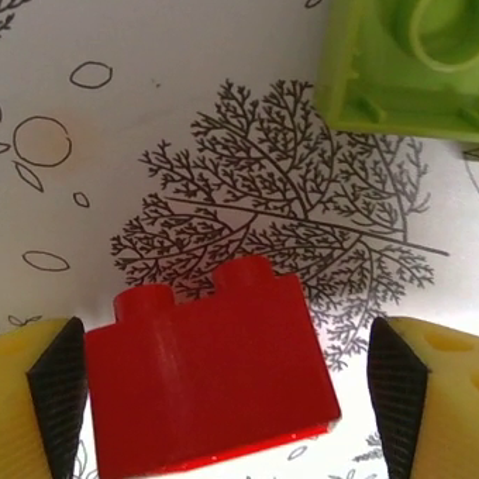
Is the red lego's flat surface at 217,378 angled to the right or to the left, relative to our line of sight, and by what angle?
to the left by 4 degrees
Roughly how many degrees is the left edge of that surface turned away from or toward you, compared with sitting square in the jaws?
away from me by 3 degrees
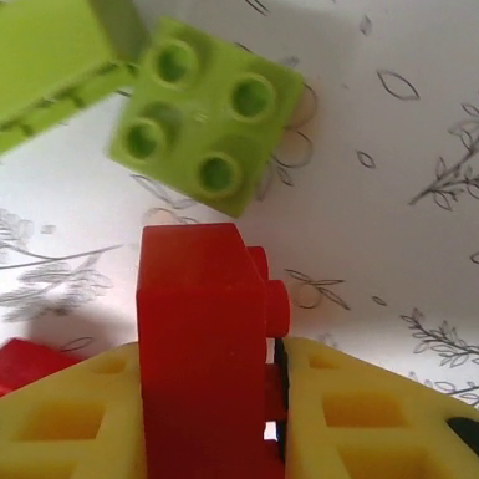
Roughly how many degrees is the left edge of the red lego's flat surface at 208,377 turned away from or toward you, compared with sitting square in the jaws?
toward me by 3 degrees
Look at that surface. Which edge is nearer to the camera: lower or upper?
the upper edge
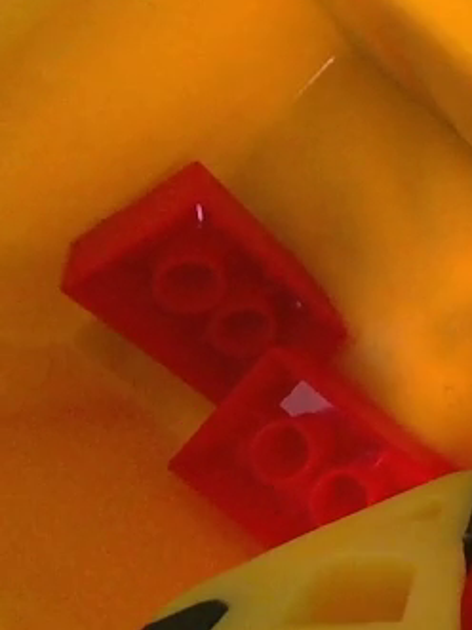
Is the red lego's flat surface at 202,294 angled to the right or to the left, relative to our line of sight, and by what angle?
to the right by 4 degrees
